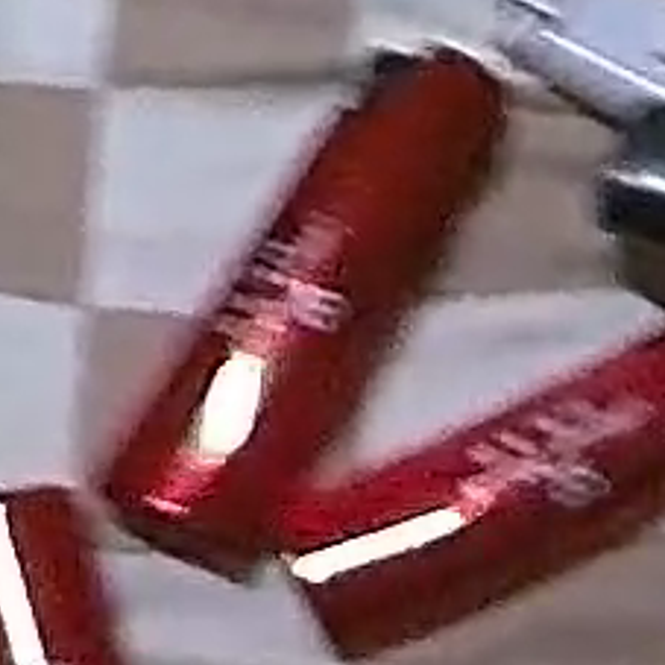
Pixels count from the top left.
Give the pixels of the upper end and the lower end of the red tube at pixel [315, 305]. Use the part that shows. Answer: [462, 54] and [161, 550]
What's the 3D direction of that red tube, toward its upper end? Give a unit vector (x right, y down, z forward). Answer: [0.47, -0.84, 0.25]
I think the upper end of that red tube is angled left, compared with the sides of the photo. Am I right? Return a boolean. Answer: False
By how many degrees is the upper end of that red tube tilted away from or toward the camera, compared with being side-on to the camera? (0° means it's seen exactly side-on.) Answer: Away by 15°
